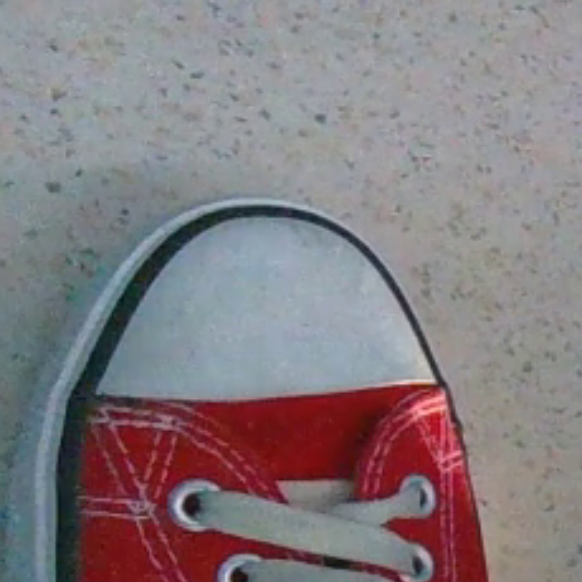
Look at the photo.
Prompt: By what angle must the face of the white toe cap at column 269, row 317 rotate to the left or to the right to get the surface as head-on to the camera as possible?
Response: turn it 14° to the left

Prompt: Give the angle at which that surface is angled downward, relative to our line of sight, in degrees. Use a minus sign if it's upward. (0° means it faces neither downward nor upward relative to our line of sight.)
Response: -21

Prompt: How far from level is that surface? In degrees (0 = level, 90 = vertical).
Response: 8°

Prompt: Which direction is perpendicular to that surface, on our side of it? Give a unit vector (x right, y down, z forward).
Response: (0.25, -0.37, -0.90)

